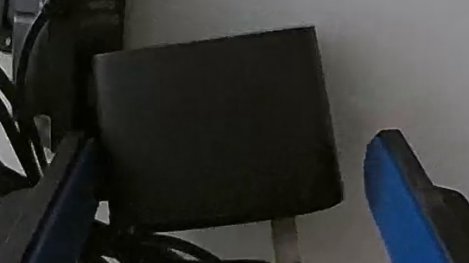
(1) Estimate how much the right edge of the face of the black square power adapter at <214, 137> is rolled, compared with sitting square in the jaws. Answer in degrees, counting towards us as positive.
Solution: 3
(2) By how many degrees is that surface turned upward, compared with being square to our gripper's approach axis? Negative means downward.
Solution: 26
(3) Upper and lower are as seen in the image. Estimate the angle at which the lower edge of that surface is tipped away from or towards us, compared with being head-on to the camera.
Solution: 3° away from us
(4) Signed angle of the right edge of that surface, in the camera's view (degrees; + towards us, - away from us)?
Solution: 4
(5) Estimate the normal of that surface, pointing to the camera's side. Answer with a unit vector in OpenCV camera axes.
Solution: [-0.04, 0.03, -1.00]
